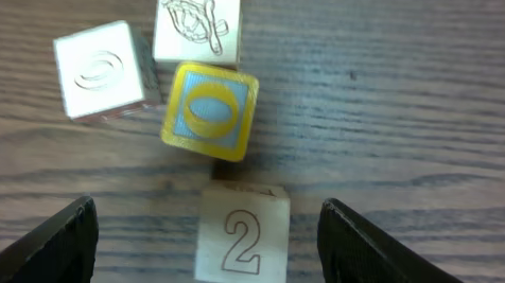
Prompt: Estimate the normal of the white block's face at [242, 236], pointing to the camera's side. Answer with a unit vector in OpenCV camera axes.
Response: x=0.06, y=0.01, z=-1.00

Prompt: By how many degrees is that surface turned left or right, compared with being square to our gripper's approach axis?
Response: 4° left

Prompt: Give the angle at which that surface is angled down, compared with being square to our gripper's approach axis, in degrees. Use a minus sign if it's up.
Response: -32

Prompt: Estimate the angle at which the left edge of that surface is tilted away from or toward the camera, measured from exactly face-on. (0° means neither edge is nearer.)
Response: 2° toward

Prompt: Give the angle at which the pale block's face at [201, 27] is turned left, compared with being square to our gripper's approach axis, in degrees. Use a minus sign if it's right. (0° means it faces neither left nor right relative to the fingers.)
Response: 8

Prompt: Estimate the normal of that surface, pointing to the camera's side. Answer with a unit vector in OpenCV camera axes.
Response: x=0.01, y=0.04, z=-1.00

